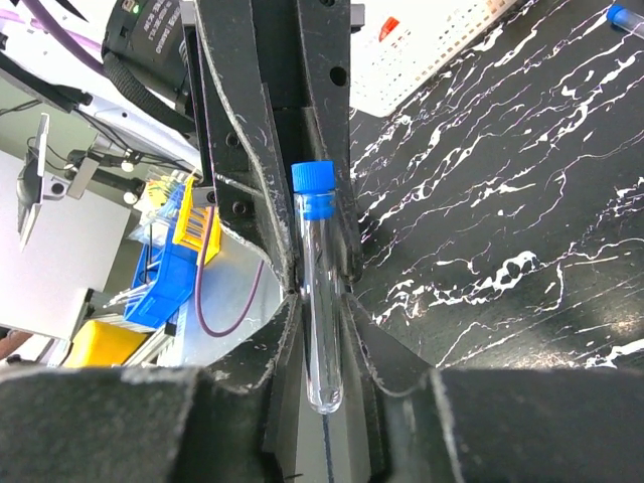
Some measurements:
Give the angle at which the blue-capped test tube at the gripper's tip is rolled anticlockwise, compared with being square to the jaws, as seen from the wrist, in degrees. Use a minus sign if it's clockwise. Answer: 3
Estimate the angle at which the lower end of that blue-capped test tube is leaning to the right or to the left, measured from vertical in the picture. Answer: to the right by 3 degrees
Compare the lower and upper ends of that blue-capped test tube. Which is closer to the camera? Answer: the upper end
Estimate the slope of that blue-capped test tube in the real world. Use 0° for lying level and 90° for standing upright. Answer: 34 degrees
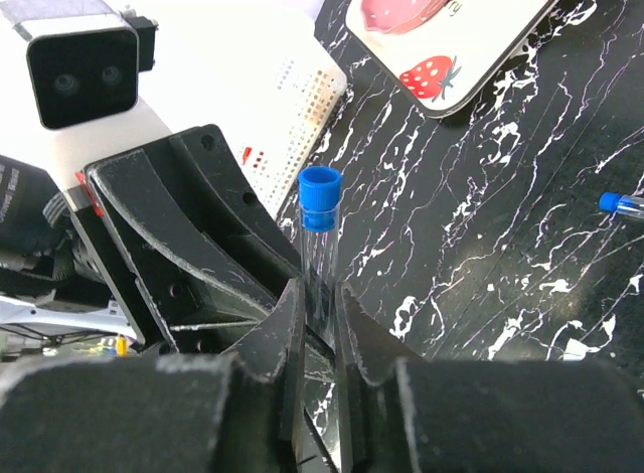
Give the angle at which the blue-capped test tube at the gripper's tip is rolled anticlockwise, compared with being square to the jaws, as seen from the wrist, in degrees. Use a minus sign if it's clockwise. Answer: -1
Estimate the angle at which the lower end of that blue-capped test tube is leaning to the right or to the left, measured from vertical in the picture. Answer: 0 degrees
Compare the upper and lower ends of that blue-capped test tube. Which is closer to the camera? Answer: the upper end
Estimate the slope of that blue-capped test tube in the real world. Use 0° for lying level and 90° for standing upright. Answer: 30 degrees
